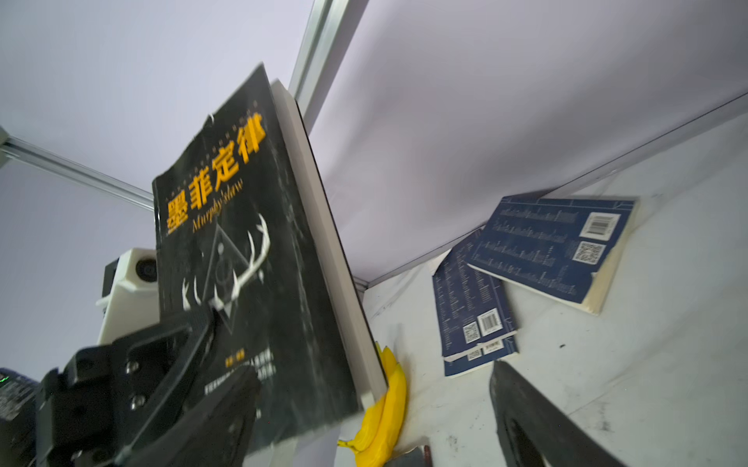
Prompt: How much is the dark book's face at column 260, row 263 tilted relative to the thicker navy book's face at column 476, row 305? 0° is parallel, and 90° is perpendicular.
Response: 34°

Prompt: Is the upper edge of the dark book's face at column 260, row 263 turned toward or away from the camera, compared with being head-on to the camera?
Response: Away from the camera

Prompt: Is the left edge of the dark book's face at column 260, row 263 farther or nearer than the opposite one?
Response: Farther

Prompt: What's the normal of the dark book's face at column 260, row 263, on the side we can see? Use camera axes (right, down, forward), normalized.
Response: x=-0.50, y=-0.16, z=-0.85

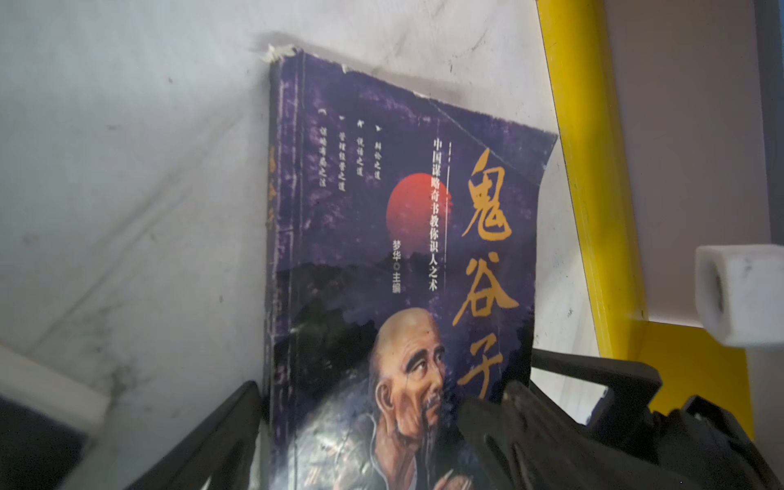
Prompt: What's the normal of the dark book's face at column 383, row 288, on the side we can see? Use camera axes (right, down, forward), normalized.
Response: x=0.55, y=-0.01, z=-0.83

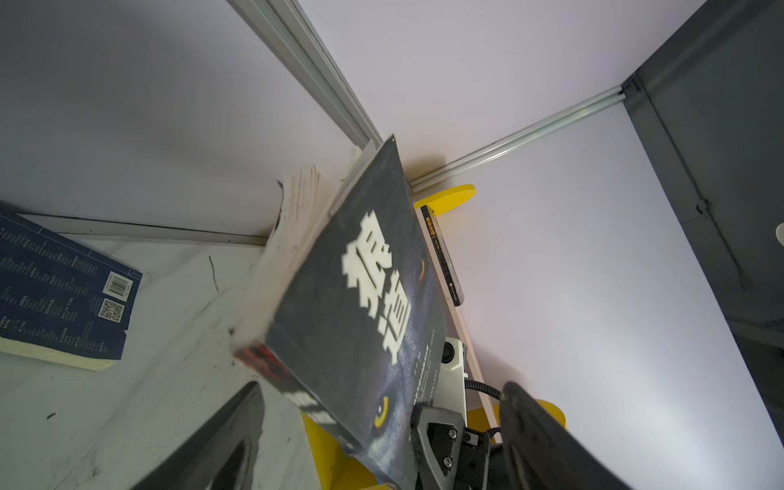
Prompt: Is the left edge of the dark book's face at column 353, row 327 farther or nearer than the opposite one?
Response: Nearer

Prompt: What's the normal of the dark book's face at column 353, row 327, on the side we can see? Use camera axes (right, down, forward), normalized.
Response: x=0.92, y=-0.03, z=-0.39

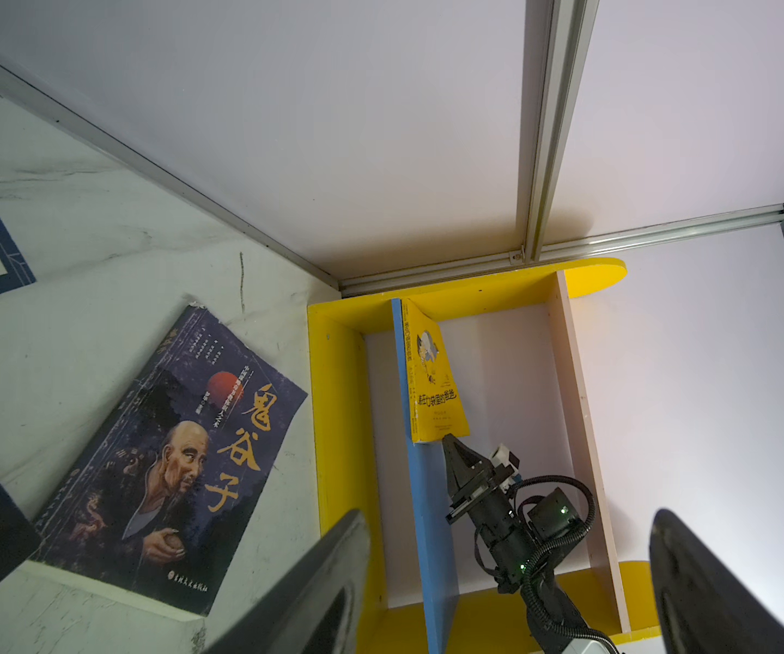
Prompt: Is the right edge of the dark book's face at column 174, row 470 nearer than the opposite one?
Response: No

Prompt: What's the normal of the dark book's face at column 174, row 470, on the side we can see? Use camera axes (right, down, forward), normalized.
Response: x=0.93, y=-0.21, z=-0.31

